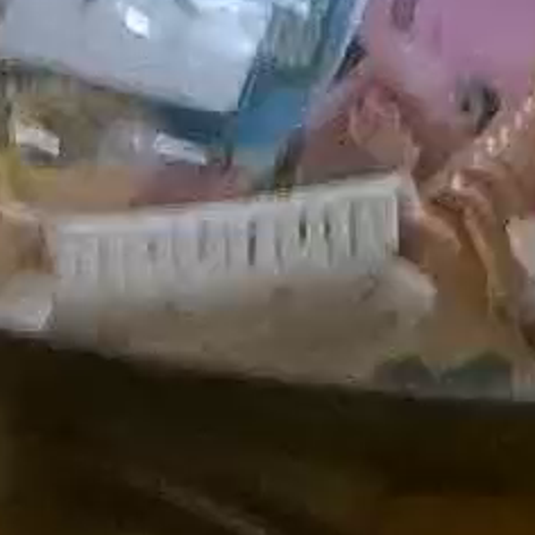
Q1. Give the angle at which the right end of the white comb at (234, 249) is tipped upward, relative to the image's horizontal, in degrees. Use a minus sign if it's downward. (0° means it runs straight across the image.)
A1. 9

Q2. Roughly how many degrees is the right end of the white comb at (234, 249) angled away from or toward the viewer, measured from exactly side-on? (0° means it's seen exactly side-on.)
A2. 4° toward

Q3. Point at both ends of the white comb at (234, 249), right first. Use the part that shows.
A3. (415, 218) and (52, 273)

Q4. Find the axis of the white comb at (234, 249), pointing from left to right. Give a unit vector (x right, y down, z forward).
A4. [0.99, -0.15, -0.04]

